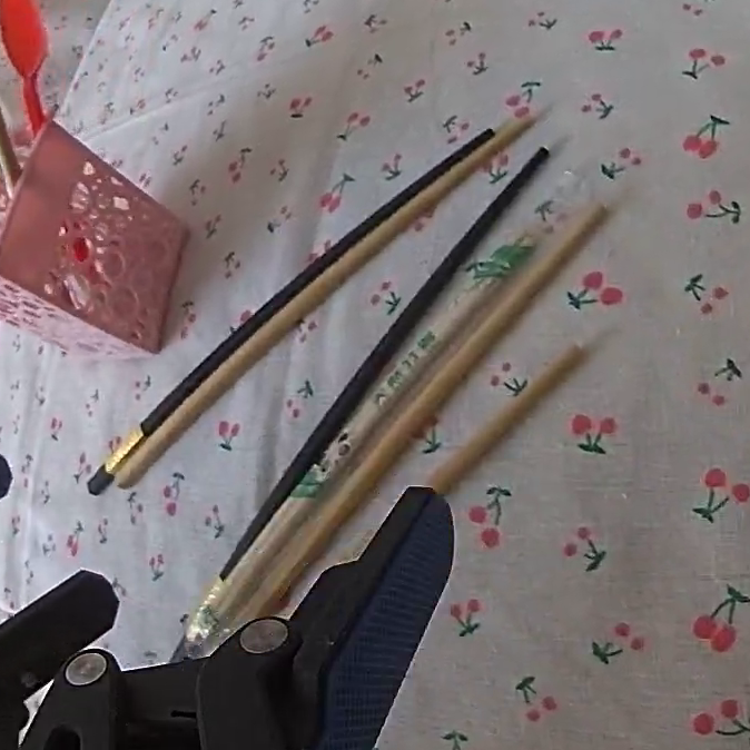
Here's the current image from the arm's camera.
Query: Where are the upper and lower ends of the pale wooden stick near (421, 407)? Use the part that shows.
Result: (602, 204) and (254, 616)
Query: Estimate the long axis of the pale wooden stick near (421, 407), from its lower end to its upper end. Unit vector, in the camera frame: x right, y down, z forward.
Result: [0.65, -0.74, -0.18]
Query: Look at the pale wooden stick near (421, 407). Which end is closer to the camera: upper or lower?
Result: upper
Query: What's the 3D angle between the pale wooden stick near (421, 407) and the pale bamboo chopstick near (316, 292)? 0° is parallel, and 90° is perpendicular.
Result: 12°
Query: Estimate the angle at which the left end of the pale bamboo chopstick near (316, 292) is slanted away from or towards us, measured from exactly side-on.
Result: 20° away
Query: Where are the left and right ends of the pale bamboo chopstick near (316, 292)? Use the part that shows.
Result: (119, 485) and (535, 119)
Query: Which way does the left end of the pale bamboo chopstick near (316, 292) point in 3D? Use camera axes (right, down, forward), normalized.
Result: [-0.74, 0.60, 0.29]
